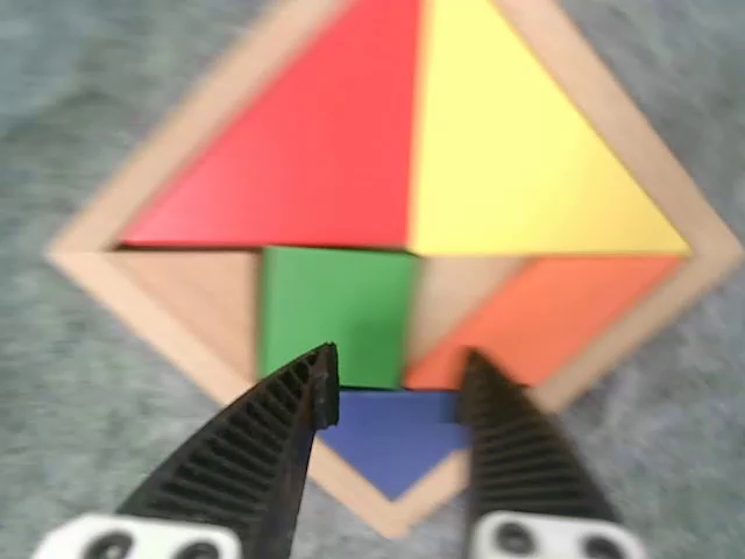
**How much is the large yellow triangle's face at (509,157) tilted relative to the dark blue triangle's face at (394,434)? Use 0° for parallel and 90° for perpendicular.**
3 deg

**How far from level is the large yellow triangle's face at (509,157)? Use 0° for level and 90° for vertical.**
1 deg

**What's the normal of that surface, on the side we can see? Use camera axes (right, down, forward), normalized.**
[0.02, 0.28, -0.96]

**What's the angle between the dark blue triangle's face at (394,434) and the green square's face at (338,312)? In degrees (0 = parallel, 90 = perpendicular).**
3 deg

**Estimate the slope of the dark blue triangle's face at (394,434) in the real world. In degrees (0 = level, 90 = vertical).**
3 deg

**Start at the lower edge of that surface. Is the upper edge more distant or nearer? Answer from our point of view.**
Nearer

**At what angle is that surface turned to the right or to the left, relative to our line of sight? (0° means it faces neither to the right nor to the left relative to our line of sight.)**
To the right by 7 deg

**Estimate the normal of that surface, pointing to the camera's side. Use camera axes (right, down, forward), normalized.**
[0.07, 0.29, -0.95]

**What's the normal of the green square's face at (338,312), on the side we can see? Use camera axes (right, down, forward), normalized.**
[0.04, 0.26, -0.97]

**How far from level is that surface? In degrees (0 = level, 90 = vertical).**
1 deg

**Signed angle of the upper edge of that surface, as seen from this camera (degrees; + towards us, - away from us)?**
18

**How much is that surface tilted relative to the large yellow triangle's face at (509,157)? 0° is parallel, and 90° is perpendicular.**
2 deg

